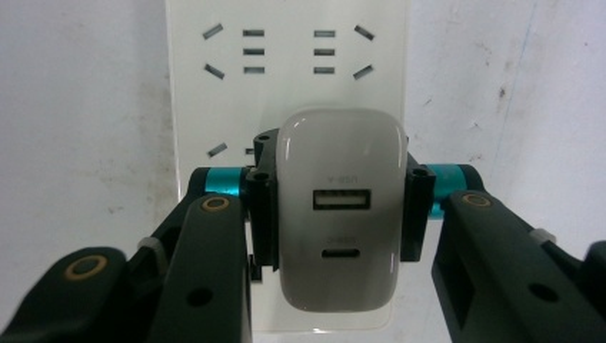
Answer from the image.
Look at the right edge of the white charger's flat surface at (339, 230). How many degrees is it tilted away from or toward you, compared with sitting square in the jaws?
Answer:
Toward by 1°
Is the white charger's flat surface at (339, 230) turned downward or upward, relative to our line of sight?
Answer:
Down
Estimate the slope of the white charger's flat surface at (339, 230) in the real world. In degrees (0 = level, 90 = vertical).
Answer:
3°
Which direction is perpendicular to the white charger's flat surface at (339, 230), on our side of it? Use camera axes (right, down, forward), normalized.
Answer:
(-0.02, 0.17, -0.99)
